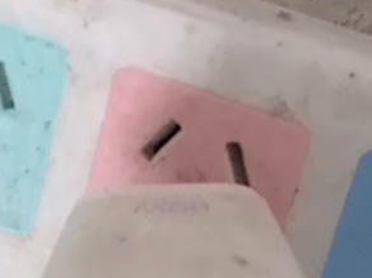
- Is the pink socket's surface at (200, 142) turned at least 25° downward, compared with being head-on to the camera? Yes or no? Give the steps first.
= Normal (right, down, forward): x=-0.20, y=0.25, z=-0.95
Result: No.
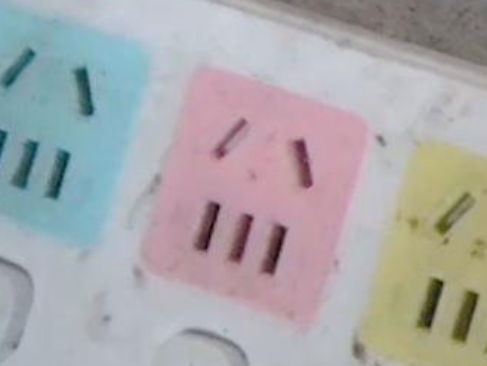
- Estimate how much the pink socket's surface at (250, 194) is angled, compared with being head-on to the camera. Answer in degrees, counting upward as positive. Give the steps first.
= Normal (right, down, forward): x=-0.65, y=-0.04, z=-0.76
Result: 2
